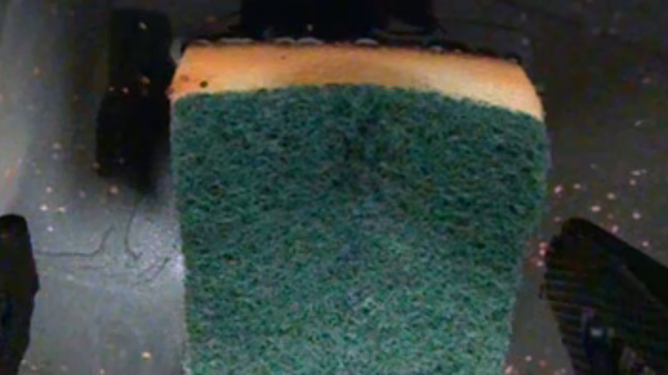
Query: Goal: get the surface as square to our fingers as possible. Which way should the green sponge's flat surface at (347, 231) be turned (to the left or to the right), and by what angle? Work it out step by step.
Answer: Normal (right, down, forward): [0.04, 0.43, -0.90]
Fingers: [-0.05, -0.64, 0.76]
Result: Turn it to the right by 2°
